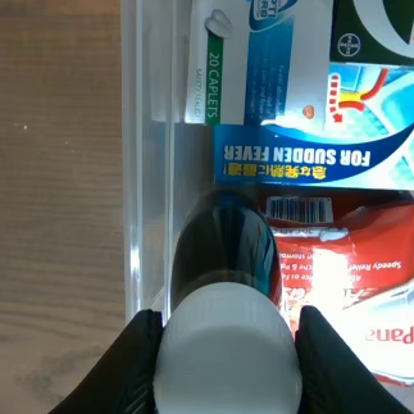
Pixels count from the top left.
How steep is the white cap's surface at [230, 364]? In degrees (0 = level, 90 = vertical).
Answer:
23°.
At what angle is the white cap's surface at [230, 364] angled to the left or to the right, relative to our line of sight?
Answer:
To the right by 6°.
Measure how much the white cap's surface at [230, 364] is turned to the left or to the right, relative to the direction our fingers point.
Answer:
To the right by 5°.
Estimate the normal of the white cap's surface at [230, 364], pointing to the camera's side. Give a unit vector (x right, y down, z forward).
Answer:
x=0.05, y=-0.04, z=-1.00
